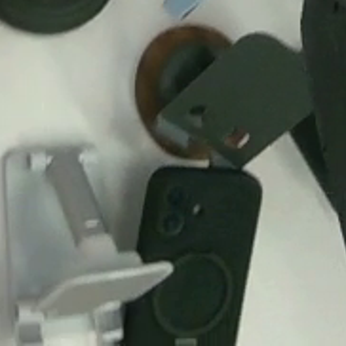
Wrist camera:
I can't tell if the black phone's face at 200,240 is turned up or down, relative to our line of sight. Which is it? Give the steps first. Normal (right, down, forward): (0.45, 0.31, -0.84)
Result: down
